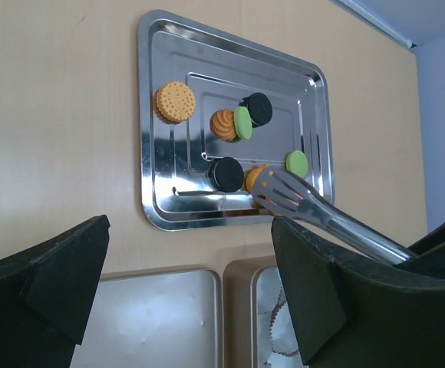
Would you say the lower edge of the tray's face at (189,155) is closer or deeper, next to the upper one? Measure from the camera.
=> closer
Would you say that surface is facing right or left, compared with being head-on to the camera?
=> right
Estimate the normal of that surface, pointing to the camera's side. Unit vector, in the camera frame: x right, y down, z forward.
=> x=0.61, y=-0.09, z=-0.79
